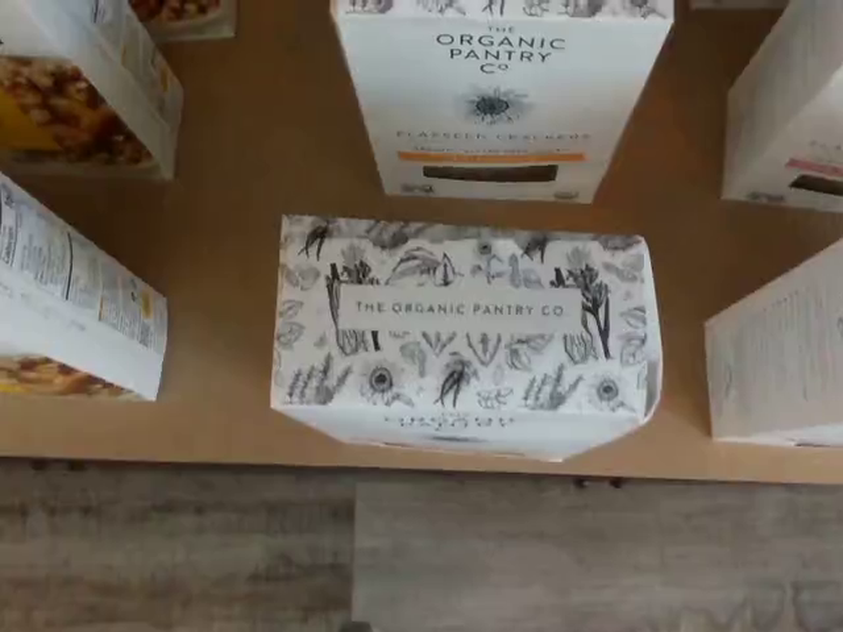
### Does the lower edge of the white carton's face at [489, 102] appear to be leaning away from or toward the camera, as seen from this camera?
Away.

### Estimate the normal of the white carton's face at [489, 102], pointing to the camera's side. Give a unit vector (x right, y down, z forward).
(-0.03, 0.97, -0.22)

